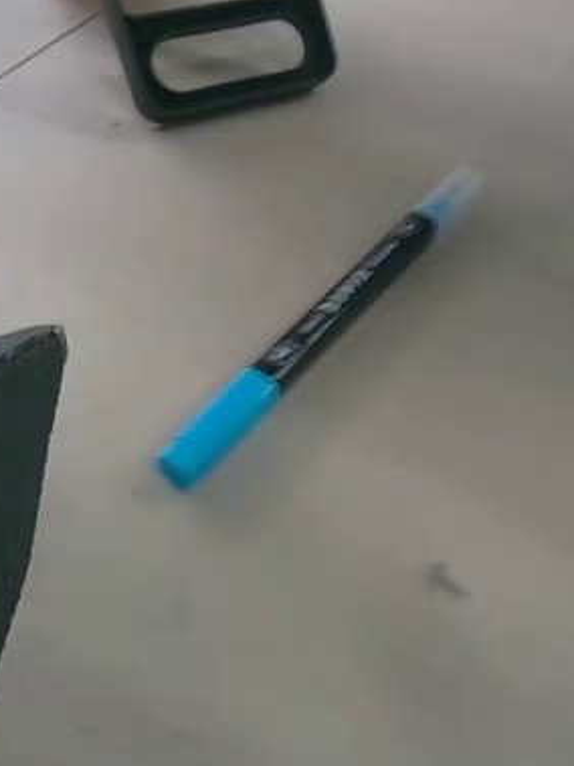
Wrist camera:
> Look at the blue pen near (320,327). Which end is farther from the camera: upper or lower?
the upper end
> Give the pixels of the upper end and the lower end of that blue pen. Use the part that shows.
(474,173) and (168,479)
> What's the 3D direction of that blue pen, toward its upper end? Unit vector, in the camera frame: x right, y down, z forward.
[0.57, -0.59, 0.57]
